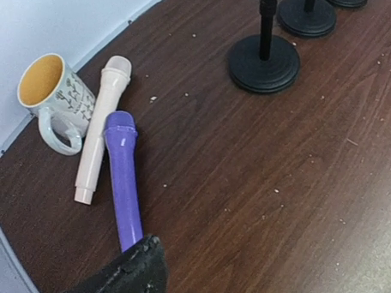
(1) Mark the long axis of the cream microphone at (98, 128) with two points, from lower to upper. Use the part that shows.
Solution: (82, 202) and (122, 56)
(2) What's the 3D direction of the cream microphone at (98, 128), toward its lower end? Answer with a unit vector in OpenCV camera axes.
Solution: (-0.16, 0.95, -0.26)
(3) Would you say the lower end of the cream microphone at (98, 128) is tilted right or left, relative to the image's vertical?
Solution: left
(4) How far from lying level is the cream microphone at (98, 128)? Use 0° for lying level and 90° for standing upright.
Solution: 4°
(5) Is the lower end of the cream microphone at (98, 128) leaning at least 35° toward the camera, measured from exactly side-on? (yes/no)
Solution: no
